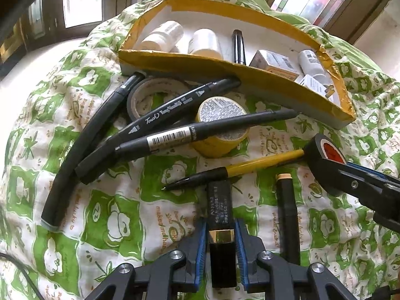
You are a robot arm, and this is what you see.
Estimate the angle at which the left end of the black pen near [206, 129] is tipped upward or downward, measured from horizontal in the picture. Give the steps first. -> Ends: left [116, 157]; right [298, 112]
Result: 14 degrees downward
